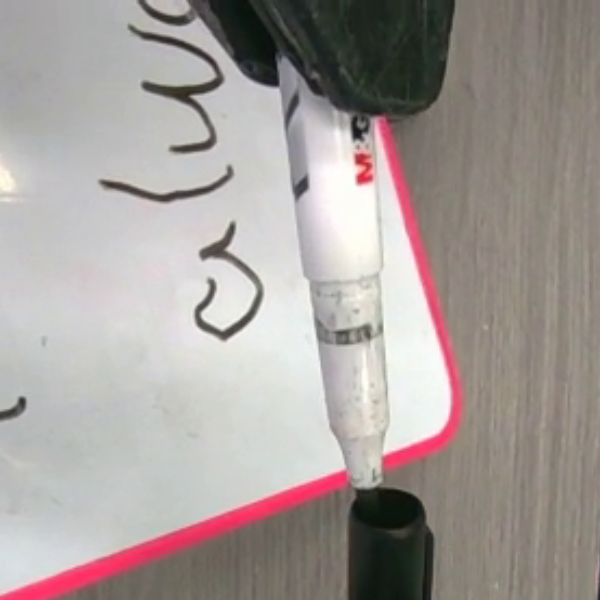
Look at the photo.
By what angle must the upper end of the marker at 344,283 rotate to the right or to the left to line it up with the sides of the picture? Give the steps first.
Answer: Ends: upper 320,54; lower 366,489
Result: Turn it 6° to the right
